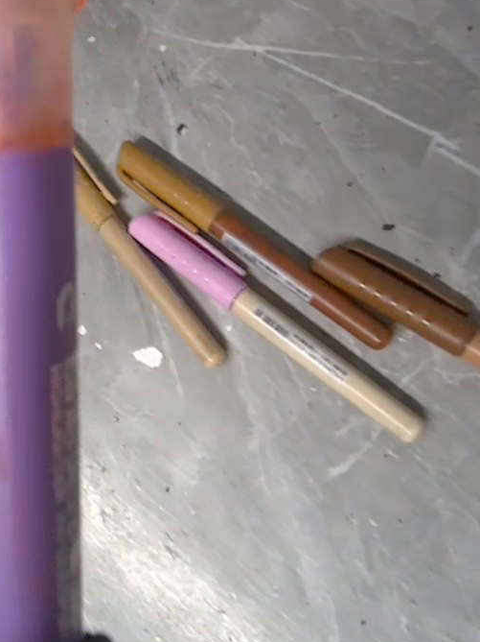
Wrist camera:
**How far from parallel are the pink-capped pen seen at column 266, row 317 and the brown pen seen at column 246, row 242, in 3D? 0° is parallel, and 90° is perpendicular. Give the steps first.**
Ends: left column 135, row 215; right column 418, row 435
Axis, right to left (right, down, forward): (-0.77, -0.61, 0.21)
Other ends: right column 389, row 342; left column 117, row 153
Other axis, left to right: (0.78, 0.59, -0.20)
Result: 1 degree

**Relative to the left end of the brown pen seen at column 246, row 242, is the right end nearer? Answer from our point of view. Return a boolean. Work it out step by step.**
Ends: right column 389, row 342; left column 117, row 153
Axis, left to right (right, down, forward): (0.78, 0.59, -0.20)
Result: true

